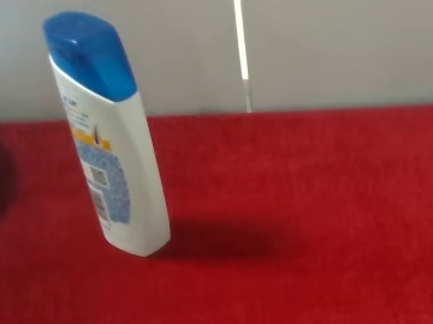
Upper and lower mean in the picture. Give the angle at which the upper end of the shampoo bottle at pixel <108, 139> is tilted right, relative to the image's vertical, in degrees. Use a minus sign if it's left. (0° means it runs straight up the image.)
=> -17
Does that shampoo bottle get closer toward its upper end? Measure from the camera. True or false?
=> true
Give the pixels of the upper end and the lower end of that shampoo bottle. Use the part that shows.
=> <70, 11> and <144, 255>
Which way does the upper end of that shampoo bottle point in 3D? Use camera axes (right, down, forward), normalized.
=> (-0.13, -0.80, -0.58)
